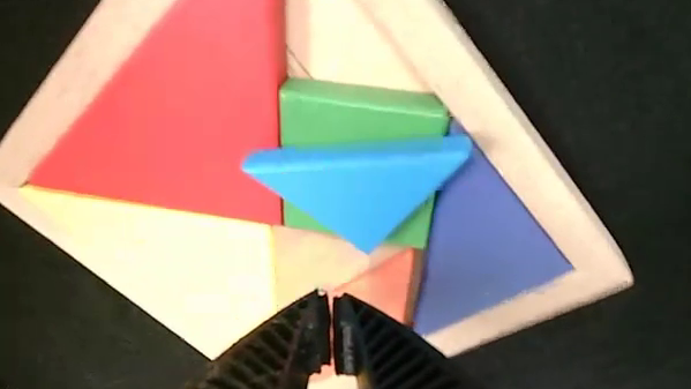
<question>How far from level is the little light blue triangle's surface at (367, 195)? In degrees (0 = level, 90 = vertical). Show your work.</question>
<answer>Normal (right, down, forward): (-0.16, 0.58, -0.80)
Up: (-0.17, 0.54, -0.82)
Result: 3 degrees</answer>
